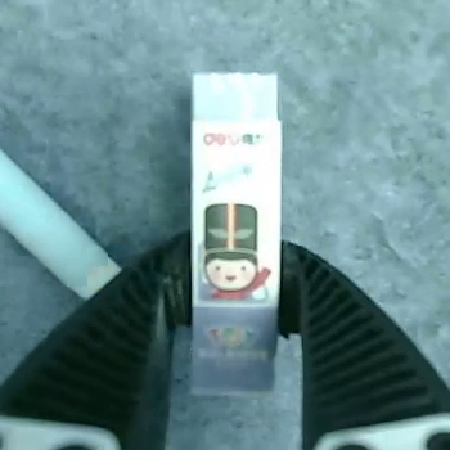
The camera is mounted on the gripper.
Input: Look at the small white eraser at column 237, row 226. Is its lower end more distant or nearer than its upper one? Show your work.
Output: Ends: lower column 236, row 392; upper column 238, row 73
Axis, upper to lower (right, down, forward): [0.00, 0.96, 0.28]
Result: More distant.
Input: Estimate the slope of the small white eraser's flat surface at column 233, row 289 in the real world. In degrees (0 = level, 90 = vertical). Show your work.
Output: Normal (right, down, forward): [-0.04, 0.31, -0.95]
Up: [-0.08, 0.36, -0.93]
Result: 4°.
